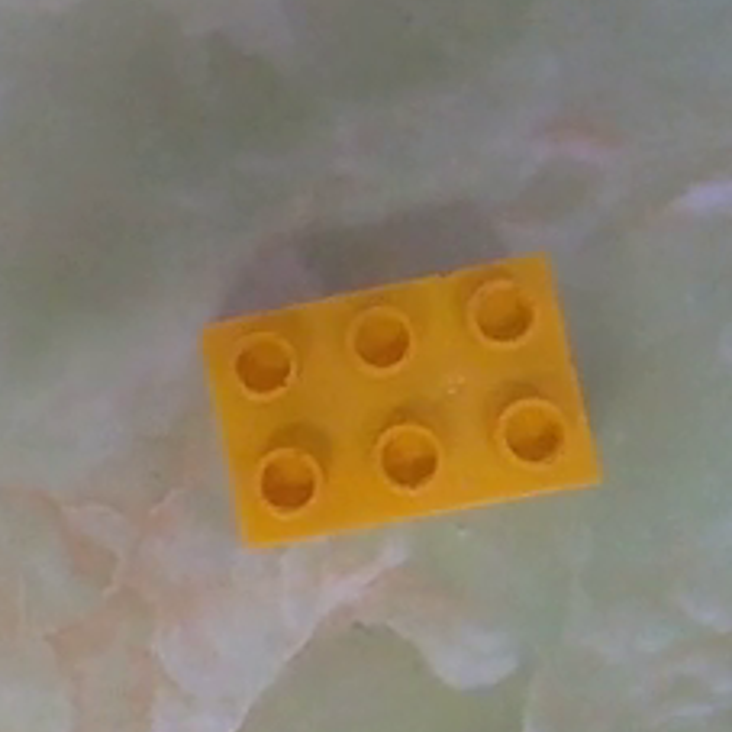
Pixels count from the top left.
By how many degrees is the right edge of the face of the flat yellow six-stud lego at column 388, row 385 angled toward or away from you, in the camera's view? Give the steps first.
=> Normal (right, down, forward): (0.04, -0.10, -0.99)
Result: away from me by 3 degrees
